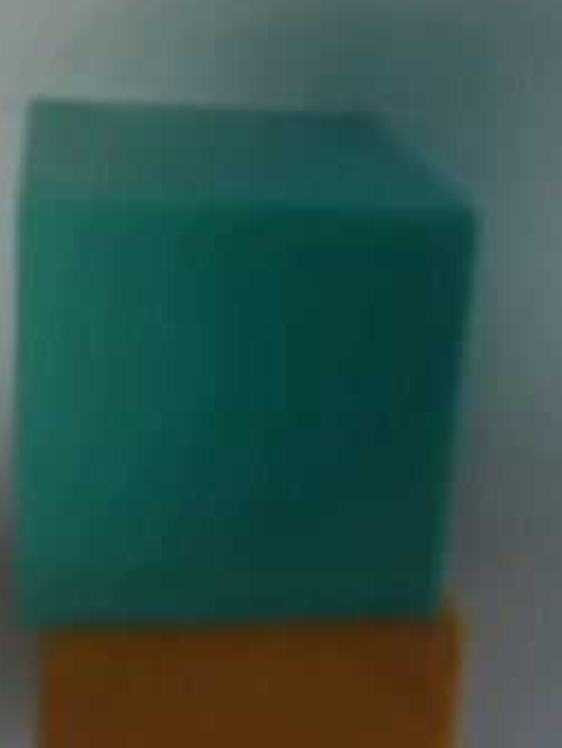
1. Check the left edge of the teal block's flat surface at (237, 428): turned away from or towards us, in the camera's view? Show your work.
Normal (right, down, forward): x=0.21, y=0.36, z=-0.91
Result: Towards us
